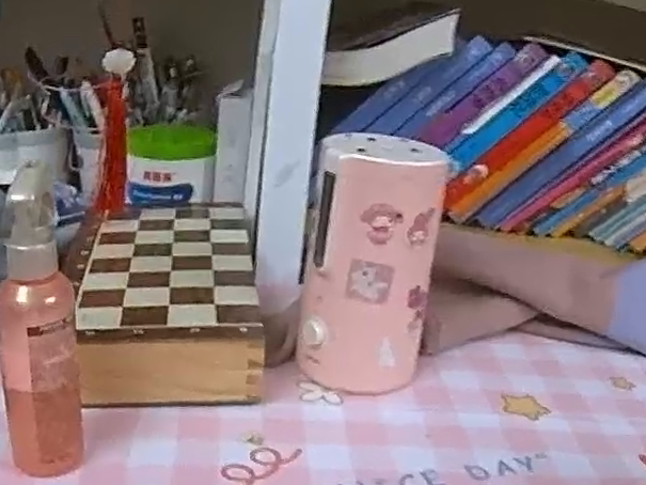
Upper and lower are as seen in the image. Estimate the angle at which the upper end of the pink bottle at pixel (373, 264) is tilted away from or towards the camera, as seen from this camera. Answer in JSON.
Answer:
{"direction": "towards", "degrees": 21}
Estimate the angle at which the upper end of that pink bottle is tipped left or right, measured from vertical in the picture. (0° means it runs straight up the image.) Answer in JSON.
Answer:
{"direction": "right", "degrees": 8}
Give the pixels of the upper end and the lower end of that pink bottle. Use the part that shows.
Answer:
(391, 137) and (355, 393)
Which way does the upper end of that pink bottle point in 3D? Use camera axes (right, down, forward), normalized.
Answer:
(0.10, -0.94, -0.32)
